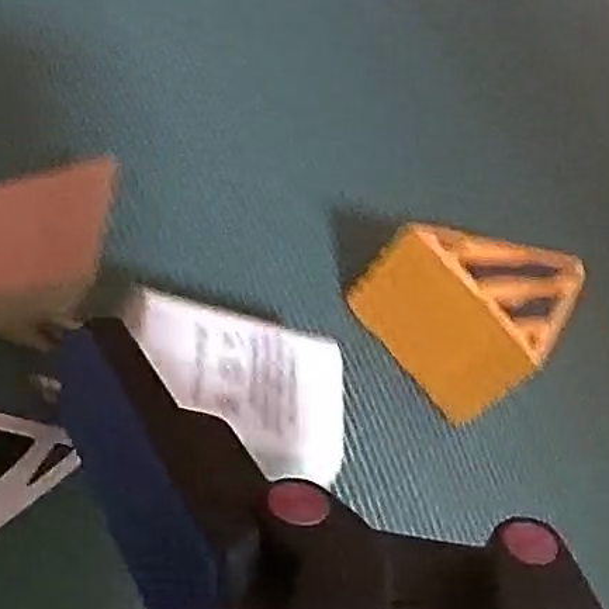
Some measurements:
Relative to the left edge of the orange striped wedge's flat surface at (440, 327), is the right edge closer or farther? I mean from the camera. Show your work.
Normal (right, down, forward): [-0.53, 0.47, -0.70]
Result: Closer.
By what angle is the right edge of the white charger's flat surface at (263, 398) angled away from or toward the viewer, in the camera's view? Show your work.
Normal (right, down, forward): [0.54, -0.41, -0.74]
Result: 33° away from the viewer.
